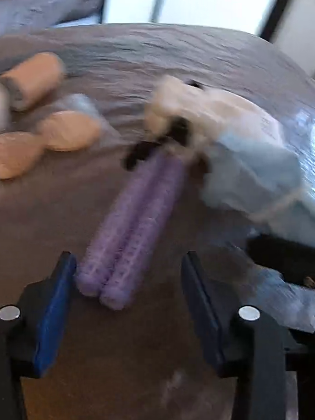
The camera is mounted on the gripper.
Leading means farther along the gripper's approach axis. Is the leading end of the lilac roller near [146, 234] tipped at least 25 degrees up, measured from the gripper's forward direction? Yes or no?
Yes.
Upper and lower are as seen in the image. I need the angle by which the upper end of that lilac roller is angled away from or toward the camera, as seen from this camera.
31 degrees away.
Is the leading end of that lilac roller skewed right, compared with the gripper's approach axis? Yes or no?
Yes.
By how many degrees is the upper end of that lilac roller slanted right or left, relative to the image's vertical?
26 degrees right.
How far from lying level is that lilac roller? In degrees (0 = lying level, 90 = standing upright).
0 degrees.
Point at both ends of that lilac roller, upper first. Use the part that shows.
[181, 159] and [109, 307]
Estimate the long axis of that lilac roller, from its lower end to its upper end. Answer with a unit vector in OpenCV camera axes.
x=0.36, y=-0.75, z=0.56
